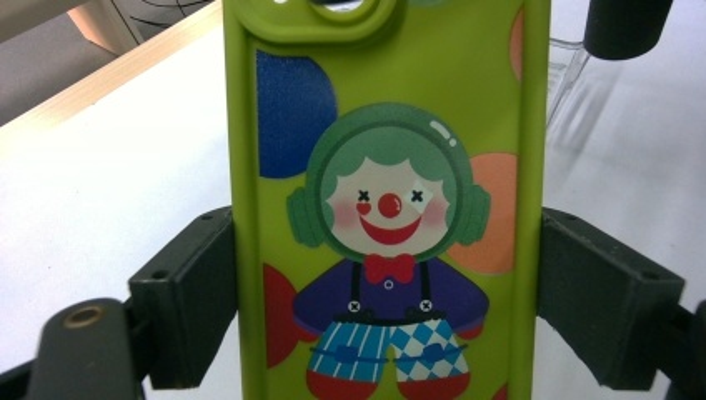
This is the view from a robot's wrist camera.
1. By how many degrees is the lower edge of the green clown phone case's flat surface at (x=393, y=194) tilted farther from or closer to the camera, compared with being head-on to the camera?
farther by 7 degrees
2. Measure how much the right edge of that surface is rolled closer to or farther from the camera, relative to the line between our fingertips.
0 degrees
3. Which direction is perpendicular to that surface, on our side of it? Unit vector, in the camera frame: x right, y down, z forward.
[-0.01, 0.14, -0.99]
